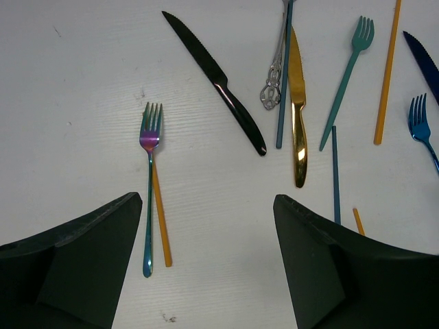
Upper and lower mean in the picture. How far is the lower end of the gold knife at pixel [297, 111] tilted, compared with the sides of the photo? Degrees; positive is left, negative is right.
-3
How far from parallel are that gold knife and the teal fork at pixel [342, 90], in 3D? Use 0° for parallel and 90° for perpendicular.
23°
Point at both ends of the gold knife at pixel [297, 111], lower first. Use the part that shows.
[301, 187] and [293, 28]
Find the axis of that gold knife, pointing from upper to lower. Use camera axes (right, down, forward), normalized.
[0.04, 1.00, -0.03]
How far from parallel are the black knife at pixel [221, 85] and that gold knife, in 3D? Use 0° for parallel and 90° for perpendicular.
32°
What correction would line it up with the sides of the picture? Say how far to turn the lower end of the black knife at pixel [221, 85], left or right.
Turn it 35° left
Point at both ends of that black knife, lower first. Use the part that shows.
[267, 152] and [167, 7]
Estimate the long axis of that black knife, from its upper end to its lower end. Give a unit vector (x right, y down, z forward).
[0.56, 0.83, -0.03]
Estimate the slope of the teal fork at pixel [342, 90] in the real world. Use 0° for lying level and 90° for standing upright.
3°
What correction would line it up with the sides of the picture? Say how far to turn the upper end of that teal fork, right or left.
Turn it 21° left
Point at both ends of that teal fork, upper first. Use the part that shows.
[369, 18] and [319, 150]
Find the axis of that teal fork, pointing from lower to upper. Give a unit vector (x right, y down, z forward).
[0.35, -0.94, -0.01]
